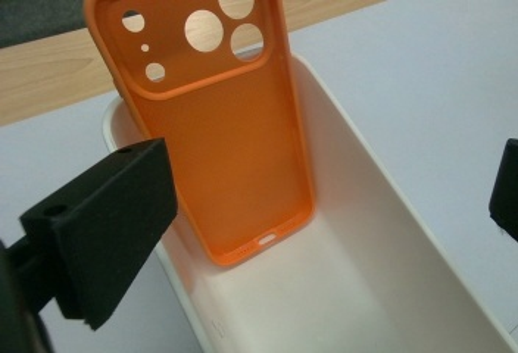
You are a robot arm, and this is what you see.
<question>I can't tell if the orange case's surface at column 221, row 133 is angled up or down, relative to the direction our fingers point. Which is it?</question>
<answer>Down.</answer>
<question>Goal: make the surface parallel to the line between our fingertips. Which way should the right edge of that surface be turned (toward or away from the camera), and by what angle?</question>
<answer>Turn it toward the camera by 29 degrees.</answer>
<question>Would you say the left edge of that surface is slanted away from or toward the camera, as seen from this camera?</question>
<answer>Toward the camera.</answer>
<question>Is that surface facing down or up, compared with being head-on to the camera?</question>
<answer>Down.</answer>
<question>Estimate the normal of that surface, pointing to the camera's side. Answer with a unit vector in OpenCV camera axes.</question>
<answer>x=0.36, y=0.48, z=-0.80</answer>
